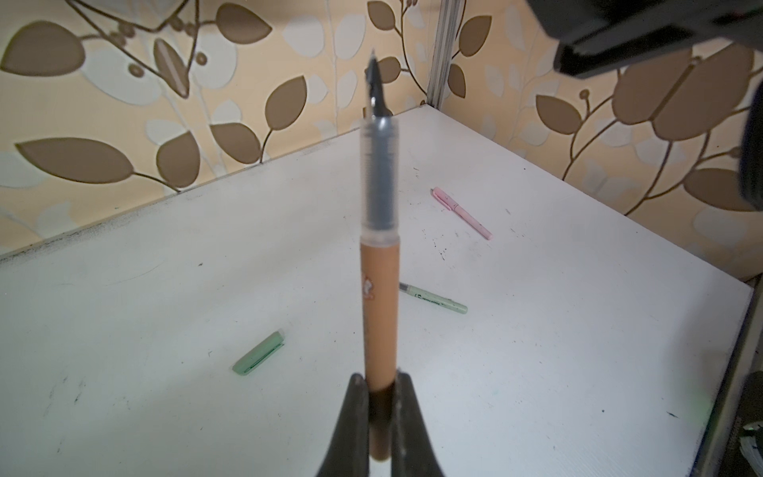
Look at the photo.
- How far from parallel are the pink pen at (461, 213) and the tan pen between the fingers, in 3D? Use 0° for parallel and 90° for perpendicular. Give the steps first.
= Ends: right (491, 237); left (432, 189)
Axis, left to right (right, down, forward): [0.59, 0.62, -0.52]
Other ends: upper (378, 53); lower (380, 460)
Other axis, lower to upper: [0.00, -0.96, -0.27]
Result: 63 degrees
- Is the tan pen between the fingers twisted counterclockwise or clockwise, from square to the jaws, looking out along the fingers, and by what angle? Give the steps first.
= Ends: upper (378, 53); lower (380, 460)
Axis, lower to upper (right, down, forward): [0.00, -0.96, -0.27]
Fingers: [-0.01, -0.45, 0.89]
Result: 0 degrees
